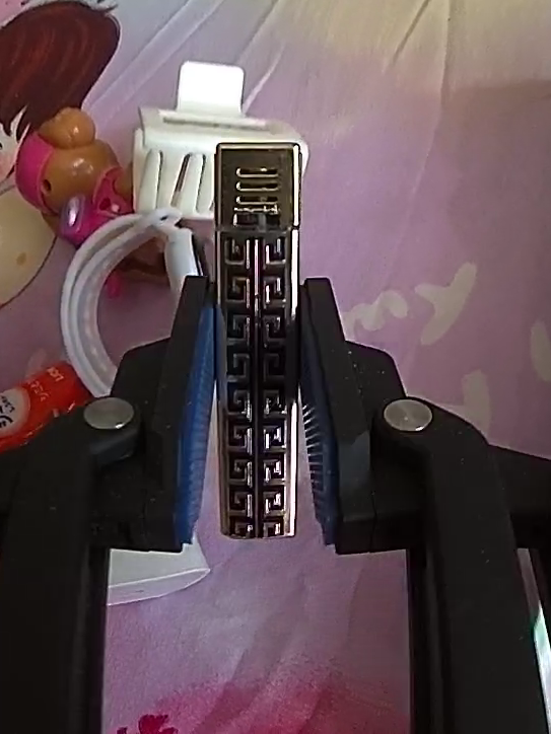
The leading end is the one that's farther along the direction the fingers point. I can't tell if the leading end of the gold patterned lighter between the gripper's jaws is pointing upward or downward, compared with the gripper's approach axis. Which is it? up
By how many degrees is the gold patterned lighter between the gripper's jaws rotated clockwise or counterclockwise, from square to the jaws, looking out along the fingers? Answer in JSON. {"direction": "CCW", "degrees": 1}
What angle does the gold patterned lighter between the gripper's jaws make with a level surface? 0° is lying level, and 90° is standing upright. 33°
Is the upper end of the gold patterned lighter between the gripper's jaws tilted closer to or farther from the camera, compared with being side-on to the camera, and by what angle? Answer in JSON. {"direction": "closer", "degrees": 14}
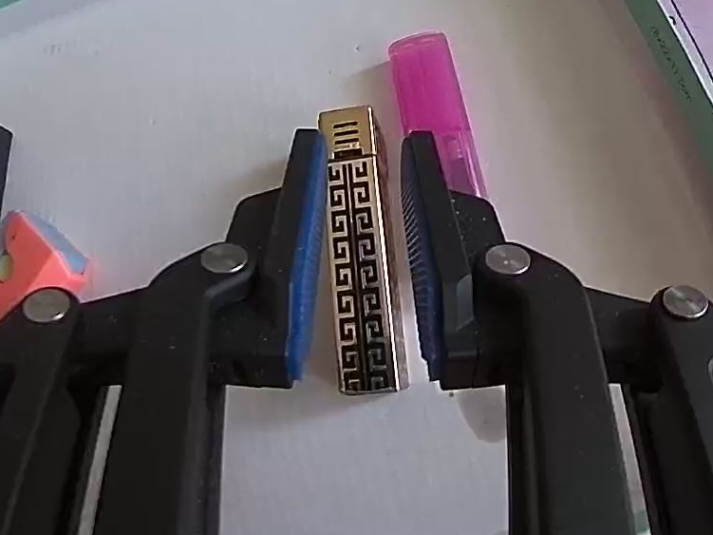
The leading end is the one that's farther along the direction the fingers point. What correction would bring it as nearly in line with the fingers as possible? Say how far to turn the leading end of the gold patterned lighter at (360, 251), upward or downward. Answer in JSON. {"turn": "down", "degrees": 40}
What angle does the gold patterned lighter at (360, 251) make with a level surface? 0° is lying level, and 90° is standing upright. 3°
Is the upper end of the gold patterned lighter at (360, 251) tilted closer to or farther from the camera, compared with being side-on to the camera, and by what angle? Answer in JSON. {"direction": "farther", "degrees": 11}
